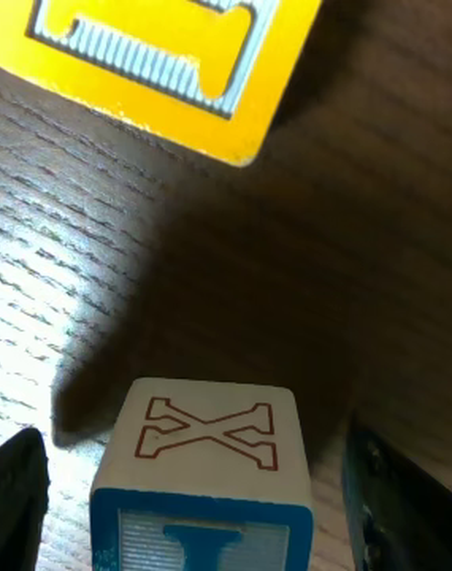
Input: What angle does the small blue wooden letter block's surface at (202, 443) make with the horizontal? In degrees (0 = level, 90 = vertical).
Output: 89°.
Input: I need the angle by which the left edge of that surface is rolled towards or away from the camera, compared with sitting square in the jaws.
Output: 2° towards.
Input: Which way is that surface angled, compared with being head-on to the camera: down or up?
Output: Up.
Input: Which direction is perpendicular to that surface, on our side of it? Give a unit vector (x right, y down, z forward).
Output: (0.07, -0.94, -0.34)
